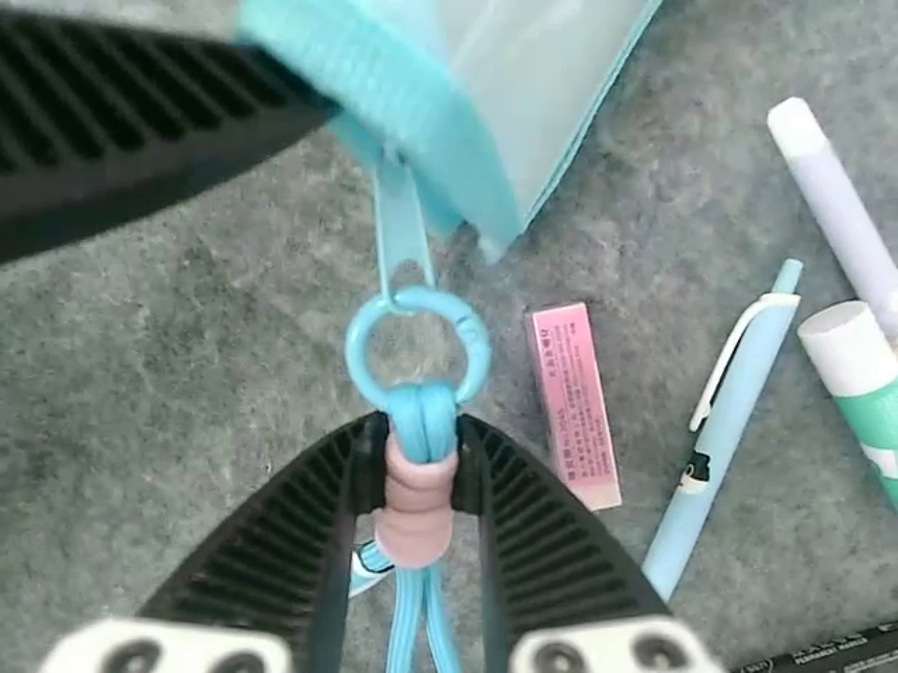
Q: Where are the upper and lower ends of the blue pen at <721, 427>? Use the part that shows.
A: <790, 258> and <653, 593>
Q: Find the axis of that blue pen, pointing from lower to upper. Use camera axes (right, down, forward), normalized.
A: x=0.38, y=-0.93, z=-0.01
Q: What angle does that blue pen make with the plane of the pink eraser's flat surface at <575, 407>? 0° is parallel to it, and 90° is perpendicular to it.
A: 0°.
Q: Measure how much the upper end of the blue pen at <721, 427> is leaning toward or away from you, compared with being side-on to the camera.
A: 1° away.
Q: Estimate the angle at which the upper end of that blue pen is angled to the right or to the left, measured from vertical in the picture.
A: 22° right.
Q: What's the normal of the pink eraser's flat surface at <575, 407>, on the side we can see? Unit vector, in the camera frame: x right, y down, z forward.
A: x=-0.02, y=0.01, z=-1.00
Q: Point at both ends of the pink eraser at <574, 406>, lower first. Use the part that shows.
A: <595, 510> and <554, 307>
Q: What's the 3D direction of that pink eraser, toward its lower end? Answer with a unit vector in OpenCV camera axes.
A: x=0.20, y=0.98, z=0.01
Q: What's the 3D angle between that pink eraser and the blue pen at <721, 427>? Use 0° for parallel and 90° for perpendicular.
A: 34°.
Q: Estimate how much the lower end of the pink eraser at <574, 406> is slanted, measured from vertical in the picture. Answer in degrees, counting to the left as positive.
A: -11
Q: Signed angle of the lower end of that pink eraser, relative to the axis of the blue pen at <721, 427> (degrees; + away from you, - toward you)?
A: 7
